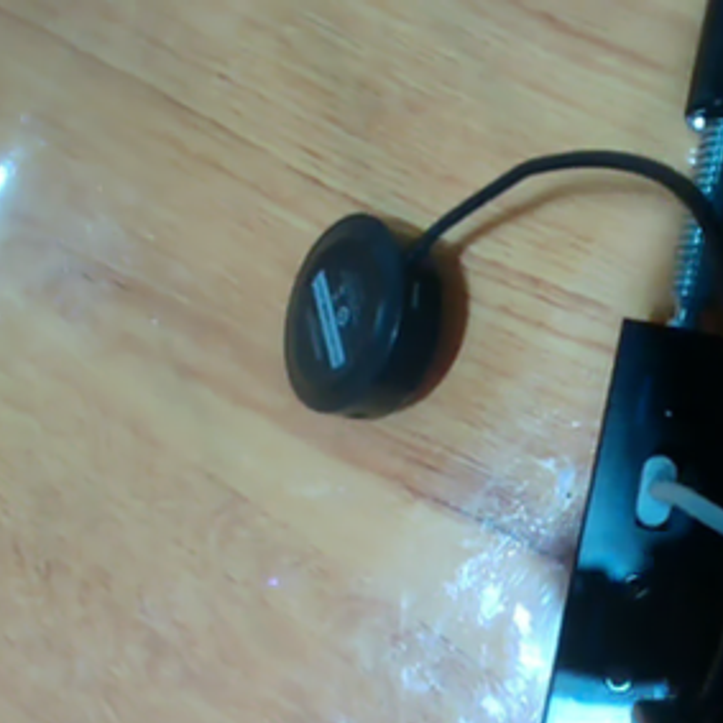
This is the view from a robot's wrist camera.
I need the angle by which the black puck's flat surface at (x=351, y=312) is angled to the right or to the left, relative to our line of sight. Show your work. Normal (right, down, forward): x=-0.66, y=-0.17, z=-0.73
Result: left by 43 deg
